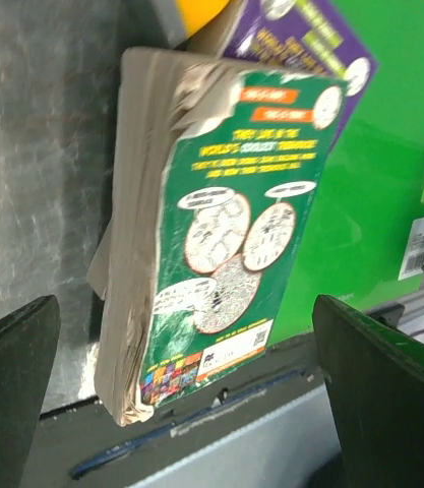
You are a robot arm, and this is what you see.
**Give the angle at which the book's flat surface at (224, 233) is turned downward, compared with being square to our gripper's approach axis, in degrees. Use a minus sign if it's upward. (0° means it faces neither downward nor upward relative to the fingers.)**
-14

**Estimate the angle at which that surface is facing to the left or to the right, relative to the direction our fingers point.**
to the right by 41 deg

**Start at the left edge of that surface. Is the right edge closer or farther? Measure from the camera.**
farther

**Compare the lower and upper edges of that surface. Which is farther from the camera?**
the lower edge

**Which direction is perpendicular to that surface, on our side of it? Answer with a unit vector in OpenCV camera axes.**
x=0.68, y=0.45, z=-0.58

